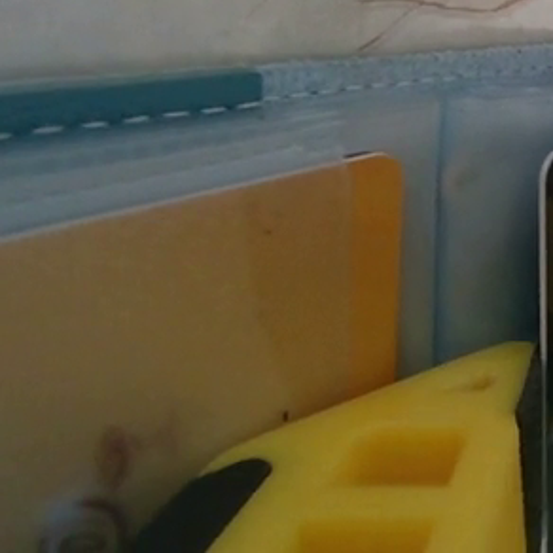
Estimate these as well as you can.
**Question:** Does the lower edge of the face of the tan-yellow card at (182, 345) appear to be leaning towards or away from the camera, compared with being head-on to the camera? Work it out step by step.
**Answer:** Normal (right, down, forward): [0.35, 0.29, -0.89]
Result: Away from the camera.

